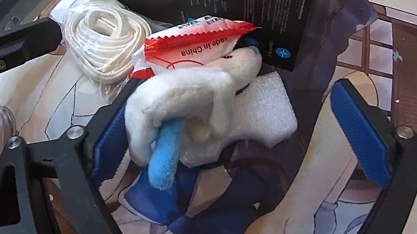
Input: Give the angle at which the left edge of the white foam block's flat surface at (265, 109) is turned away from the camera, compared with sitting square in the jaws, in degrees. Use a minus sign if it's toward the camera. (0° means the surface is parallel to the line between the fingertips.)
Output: -3
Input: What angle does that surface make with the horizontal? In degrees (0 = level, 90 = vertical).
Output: 7 degrees
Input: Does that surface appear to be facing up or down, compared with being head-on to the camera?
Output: up
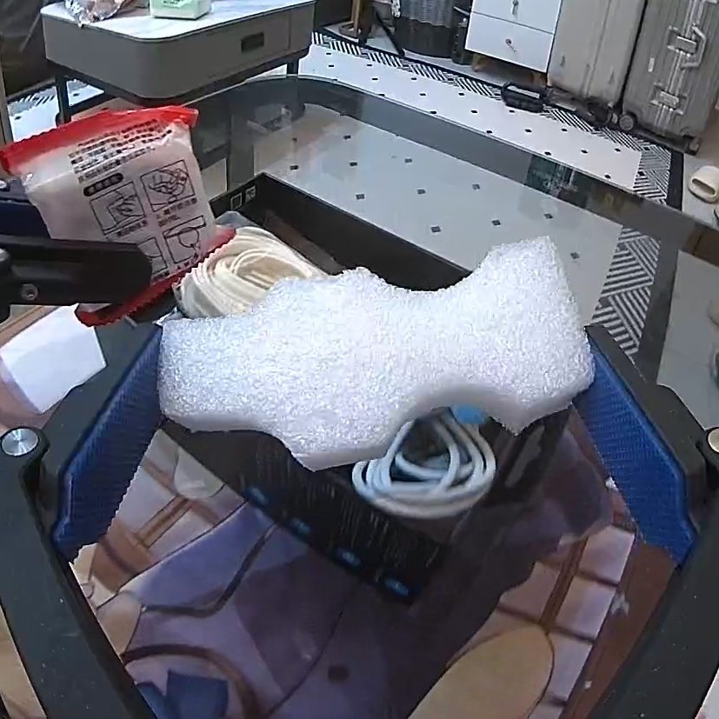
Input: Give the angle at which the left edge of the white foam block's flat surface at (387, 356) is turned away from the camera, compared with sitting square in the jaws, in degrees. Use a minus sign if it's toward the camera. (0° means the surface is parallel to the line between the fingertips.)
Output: 4
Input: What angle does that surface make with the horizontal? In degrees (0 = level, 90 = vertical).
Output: 26 degrees
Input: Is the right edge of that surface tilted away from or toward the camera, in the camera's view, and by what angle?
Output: toward by 3 degrees
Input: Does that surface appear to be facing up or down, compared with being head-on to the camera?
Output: up
